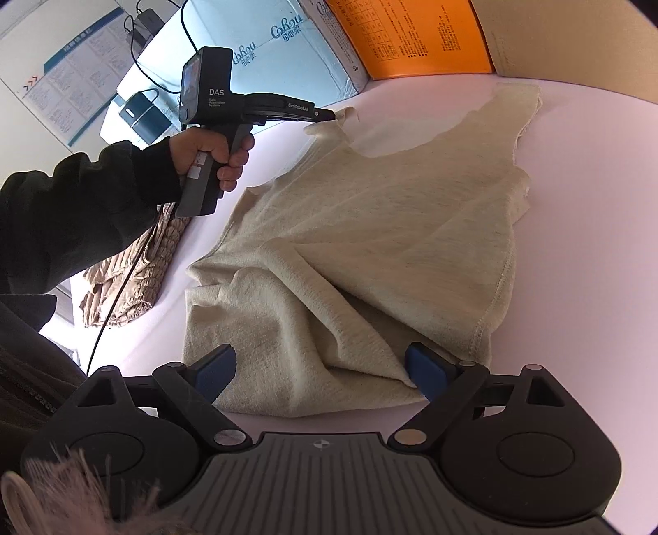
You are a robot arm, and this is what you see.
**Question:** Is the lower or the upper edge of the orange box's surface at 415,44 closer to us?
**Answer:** The upper edge.

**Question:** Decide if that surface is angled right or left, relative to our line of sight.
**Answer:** Left.

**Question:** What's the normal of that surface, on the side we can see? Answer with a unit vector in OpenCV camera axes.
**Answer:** x=-0.60, y=0.77, z=-0.23

